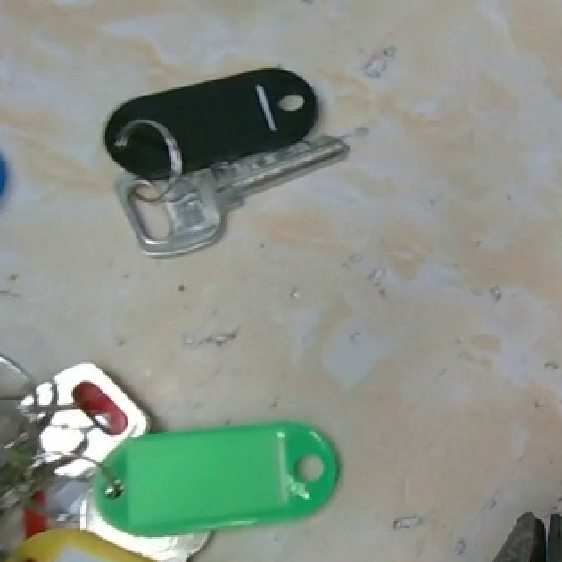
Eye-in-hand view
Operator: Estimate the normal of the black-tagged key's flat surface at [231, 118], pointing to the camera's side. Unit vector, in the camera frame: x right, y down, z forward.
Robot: x=-0.17, y=-0.43, z=-0.89
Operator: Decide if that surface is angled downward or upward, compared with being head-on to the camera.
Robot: up
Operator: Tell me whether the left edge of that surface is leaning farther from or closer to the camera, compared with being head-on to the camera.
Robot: farther
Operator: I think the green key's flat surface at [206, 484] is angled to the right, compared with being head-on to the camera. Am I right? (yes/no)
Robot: no
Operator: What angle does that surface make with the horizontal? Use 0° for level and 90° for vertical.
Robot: 6 degrees
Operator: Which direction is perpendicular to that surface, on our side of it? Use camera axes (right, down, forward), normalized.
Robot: x=-0.16, y=-0.38, z=-0.91
